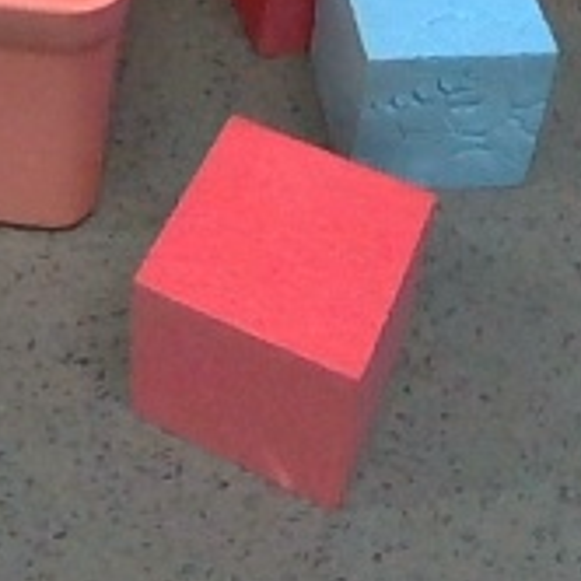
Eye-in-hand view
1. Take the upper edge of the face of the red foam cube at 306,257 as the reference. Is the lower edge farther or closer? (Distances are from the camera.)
closer
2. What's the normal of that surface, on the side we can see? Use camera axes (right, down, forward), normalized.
(0.09, -0.59, -0.80)
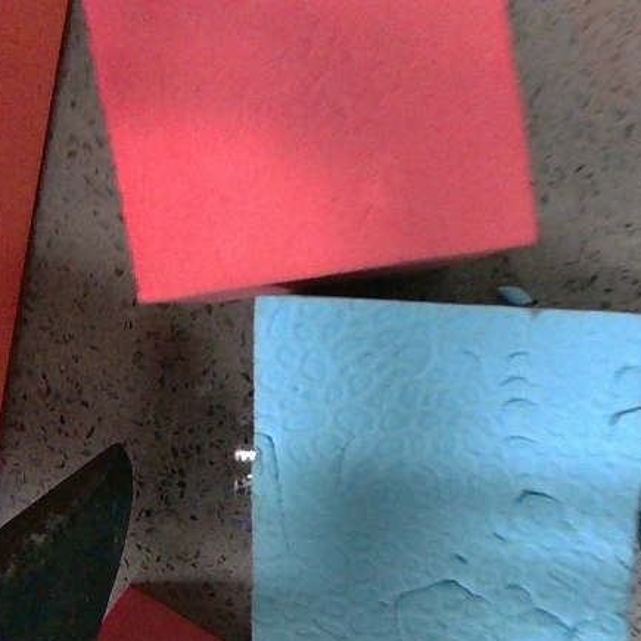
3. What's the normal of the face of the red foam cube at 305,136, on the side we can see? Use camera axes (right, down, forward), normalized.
(-0.02, 0.02, -1.00)
